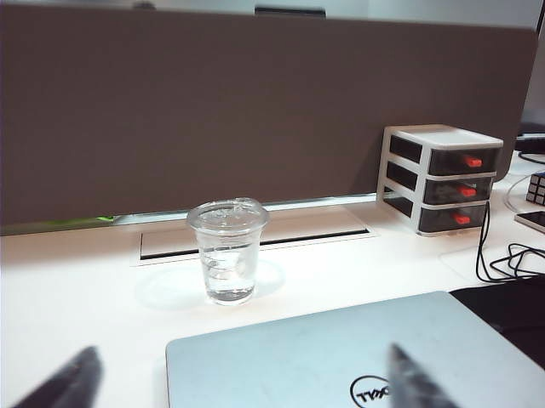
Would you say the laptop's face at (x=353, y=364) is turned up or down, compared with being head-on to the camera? up
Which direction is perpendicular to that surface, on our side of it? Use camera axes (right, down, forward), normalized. [0.02, -0.93, -0.35]
